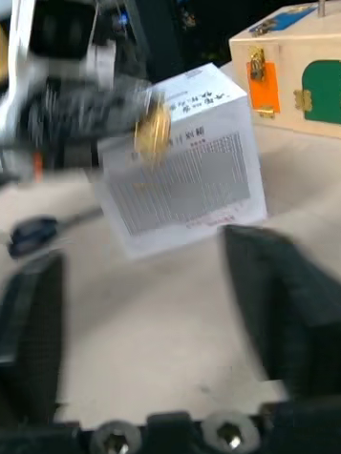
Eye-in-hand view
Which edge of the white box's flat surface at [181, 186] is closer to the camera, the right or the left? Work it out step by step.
Normal (right, down, forward): x=0.10, y=0.53, z=-0.84
Result: Left.
